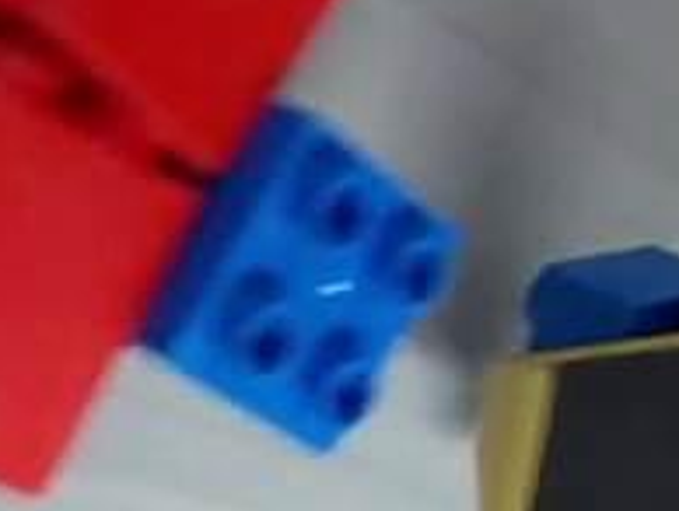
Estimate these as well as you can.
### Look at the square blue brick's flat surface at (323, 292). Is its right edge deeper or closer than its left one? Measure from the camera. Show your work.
Normal (right, down, forward): (0.60, 0.35, -0.72)
Result: deeper

